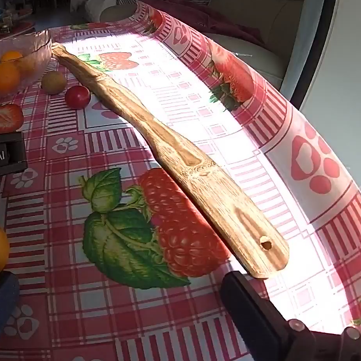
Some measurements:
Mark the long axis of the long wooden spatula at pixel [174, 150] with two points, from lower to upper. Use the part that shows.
[278, 272] and [52, 46]
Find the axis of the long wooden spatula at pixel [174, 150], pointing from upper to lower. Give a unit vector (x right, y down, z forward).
x=0.59, y=0.67, z=-0.45
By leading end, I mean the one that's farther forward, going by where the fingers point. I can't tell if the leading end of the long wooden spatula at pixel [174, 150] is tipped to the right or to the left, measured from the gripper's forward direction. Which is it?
left
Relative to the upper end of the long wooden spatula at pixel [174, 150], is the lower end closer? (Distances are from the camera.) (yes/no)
yes
